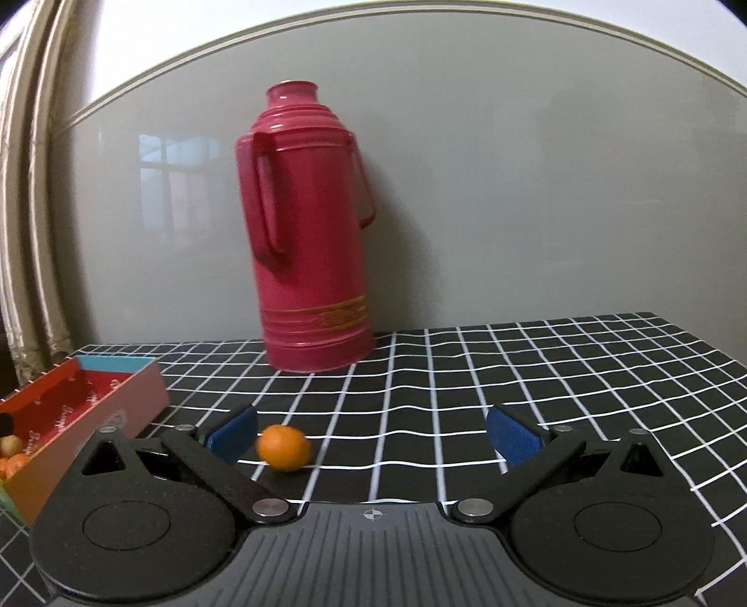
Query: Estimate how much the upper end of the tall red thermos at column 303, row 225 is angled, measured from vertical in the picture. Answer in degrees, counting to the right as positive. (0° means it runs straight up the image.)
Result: -5
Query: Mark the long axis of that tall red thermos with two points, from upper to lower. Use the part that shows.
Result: column 294, row 79 and column 319, row 372
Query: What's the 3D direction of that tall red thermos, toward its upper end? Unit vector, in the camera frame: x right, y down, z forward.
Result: (-0.06, -0.96, -0.26)
